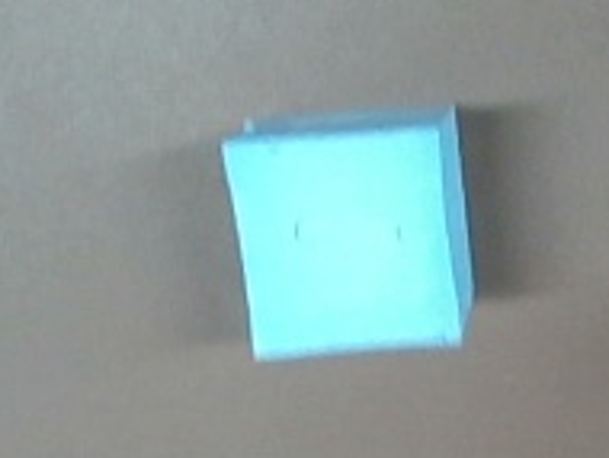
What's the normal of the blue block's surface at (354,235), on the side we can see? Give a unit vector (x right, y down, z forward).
(-0.15, 0.18, -0.97)
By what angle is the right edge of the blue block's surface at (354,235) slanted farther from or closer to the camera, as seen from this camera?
closer by 7°
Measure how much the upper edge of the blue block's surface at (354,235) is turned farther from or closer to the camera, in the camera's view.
closer by 11°
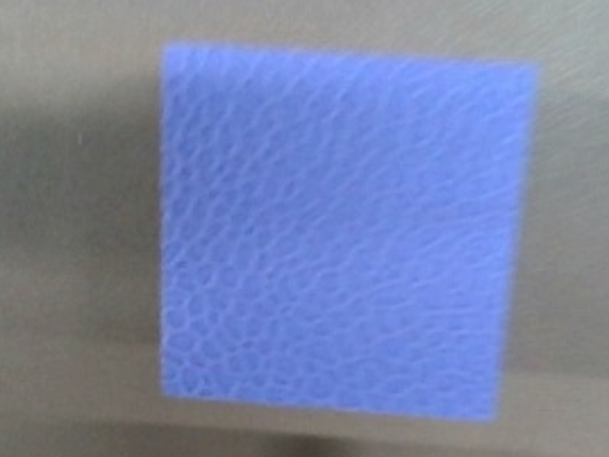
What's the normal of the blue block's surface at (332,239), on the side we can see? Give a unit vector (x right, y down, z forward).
(-0.09, 0.13, -0.99)
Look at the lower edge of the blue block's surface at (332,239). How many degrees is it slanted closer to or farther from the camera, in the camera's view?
farther by 8°
